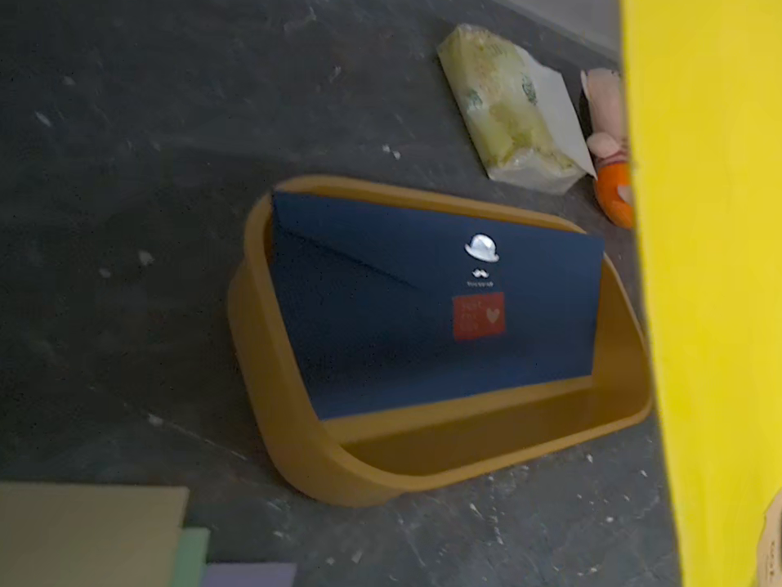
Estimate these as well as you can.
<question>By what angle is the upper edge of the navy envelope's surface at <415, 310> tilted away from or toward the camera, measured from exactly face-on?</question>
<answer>Toward the camera by 14°.</answer>
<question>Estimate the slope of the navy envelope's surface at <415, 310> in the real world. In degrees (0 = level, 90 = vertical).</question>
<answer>40°.</answer>
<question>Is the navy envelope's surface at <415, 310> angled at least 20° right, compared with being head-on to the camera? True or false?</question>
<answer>True.</answer>
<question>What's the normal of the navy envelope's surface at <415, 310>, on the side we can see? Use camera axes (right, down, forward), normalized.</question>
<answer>x=0.44, y=0.19, z=-0.87</answer>
